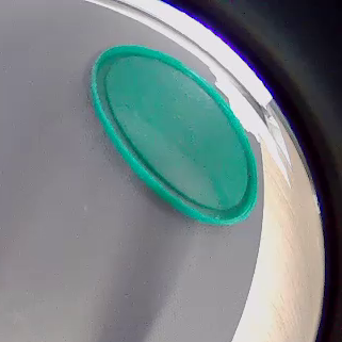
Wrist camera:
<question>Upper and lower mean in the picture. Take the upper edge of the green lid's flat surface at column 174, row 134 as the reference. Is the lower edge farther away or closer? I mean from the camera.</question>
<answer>Closer.</answer>
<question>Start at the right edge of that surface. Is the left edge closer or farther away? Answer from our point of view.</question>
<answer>Closer.</answer>
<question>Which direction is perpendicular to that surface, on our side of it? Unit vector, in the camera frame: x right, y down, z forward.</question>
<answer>x=0.52, y=-0.34, z=-0.79</answer>
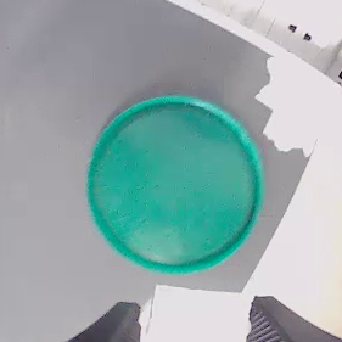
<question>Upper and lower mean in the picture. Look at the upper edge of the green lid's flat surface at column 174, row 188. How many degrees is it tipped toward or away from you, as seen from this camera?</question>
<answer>Away from me by 2°.</answer>
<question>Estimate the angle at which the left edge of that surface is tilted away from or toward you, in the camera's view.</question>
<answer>Toward me by 3°.</answer>
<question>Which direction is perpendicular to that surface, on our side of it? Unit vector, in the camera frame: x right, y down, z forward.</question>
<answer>x=0.05, y=-0.08, z=-1.00</answer>
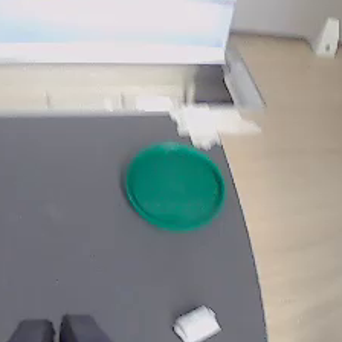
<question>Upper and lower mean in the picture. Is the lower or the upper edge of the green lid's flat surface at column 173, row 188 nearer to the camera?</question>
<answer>The lower edge.</answer>
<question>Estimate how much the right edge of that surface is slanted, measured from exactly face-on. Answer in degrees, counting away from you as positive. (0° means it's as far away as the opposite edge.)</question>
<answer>17</answer>
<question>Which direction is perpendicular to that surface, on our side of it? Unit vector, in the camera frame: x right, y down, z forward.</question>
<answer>x=0.23, y=-0.59, z=-0.77</answer>
